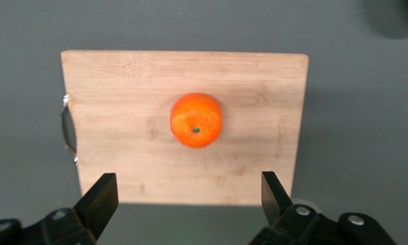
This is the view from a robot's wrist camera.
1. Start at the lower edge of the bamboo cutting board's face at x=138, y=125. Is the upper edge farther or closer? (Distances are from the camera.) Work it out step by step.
Normal (right, down, forward): [-0.02, 0.39, -0.92]
Result: closer
